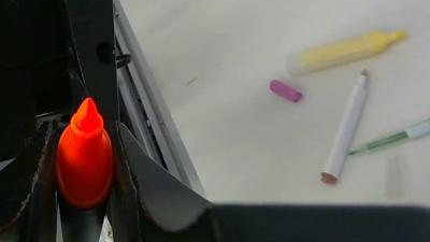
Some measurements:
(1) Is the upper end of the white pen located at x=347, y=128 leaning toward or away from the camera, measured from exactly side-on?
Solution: away
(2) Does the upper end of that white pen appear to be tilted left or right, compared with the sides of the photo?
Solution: right
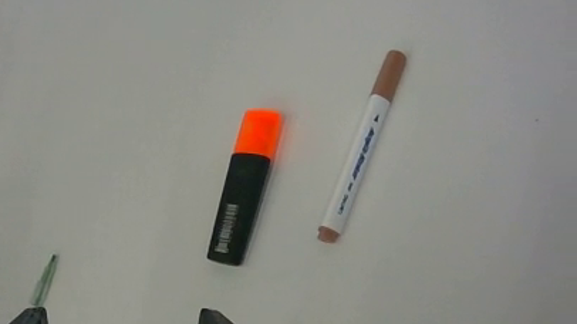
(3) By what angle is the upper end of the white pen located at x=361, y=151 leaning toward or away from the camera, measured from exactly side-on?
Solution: away by 19 degrees
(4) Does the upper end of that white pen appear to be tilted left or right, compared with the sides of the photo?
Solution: right
